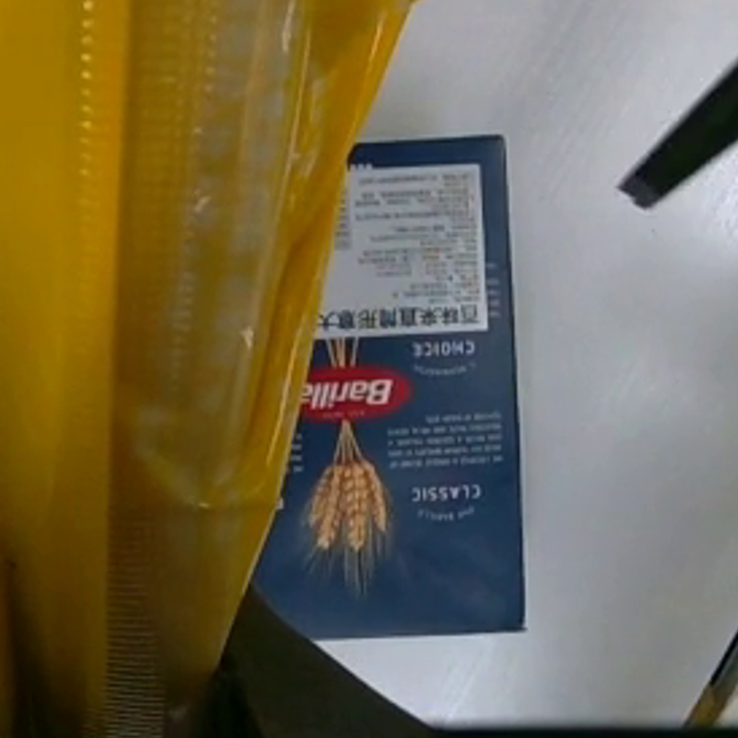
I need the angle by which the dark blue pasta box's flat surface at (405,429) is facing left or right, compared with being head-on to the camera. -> 14 deg right.
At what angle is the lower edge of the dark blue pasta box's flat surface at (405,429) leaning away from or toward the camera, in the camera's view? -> 3 deg away.
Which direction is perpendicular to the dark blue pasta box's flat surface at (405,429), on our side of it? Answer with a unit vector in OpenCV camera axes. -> [0.22, -0.01, -0.98]
